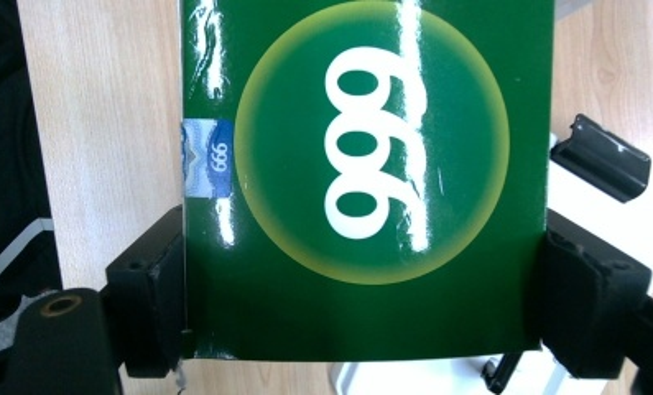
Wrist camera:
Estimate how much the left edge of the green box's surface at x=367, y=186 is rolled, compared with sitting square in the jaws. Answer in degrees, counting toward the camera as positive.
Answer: 1
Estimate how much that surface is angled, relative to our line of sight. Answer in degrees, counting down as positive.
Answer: 3
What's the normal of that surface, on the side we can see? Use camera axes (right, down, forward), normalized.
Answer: [0.03, 0.09, -1.00]
